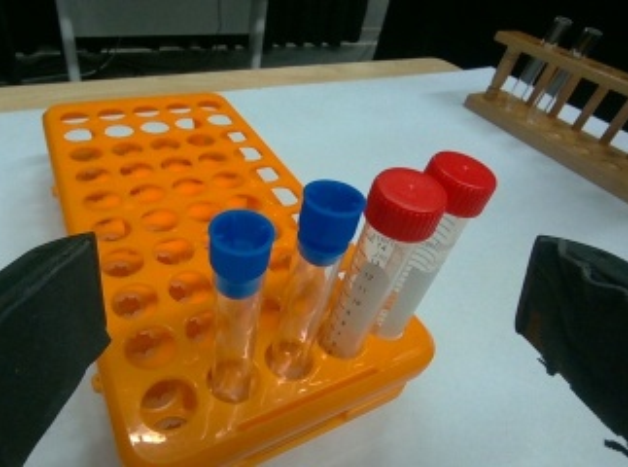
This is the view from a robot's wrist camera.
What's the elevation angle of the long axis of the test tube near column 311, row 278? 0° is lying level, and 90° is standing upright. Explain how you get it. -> Ends: upper column 339, row 181; lower column 282, row 377
Axis, lower to upper (right, down, forward): x=0.19, y=-0.72, z=-0.66
Up: x=0.21, y=-0.74, z=-0.64
Result: 88 degrees
